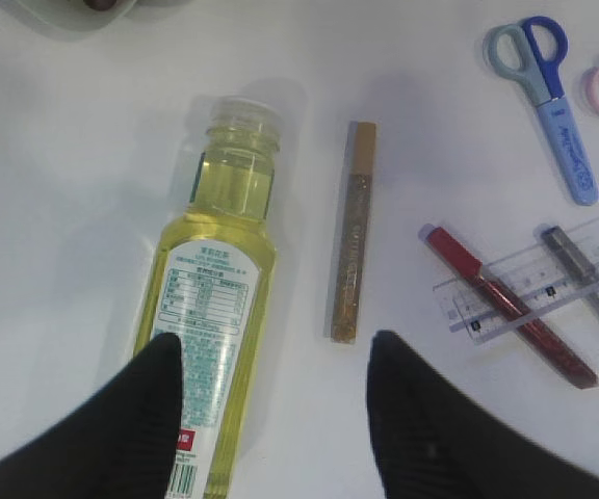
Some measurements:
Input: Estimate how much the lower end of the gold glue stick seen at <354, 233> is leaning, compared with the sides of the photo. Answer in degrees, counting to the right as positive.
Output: -7
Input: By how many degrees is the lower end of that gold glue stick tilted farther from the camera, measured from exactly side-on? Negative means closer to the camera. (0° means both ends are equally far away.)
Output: -6
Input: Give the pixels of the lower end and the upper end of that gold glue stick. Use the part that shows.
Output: <341, 342> and <367, 122>
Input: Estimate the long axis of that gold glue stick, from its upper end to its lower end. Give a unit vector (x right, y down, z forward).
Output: x=-0.13, y=0.99, z=-0.05
